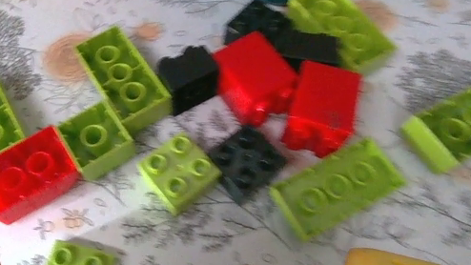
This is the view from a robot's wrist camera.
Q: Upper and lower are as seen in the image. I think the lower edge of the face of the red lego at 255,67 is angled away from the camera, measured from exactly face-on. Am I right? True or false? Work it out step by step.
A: Normal (right, down, forward): (0.10, -0.41, -0.91)
Result: false
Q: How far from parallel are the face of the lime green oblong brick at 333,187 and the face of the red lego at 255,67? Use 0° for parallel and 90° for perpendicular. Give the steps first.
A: Normal (right, down, forward): (0.13, -0.39, -0.91)
Other normal: (0.10, -0.41, -0.91)
Result: 2°
